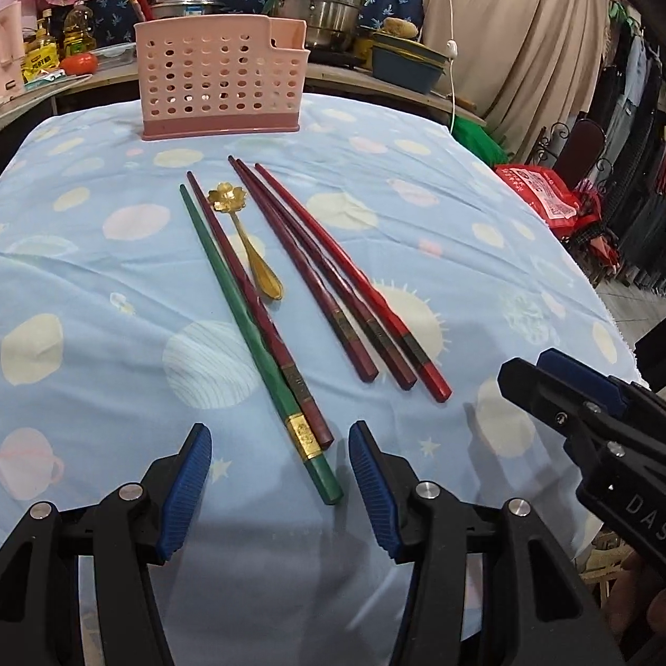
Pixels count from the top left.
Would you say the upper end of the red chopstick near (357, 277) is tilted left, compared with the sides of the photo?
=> yes
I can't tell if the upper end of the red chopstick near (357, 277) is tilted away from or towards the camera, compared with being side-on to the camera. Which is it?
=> away
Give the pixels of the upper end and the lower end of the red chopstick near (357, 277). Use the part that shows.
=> (256, 164) and (447, 399)
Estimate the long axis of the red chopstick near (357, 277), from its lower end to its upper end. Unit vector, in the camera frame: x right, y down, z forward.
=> (-0.50, -0.76, 0.42)
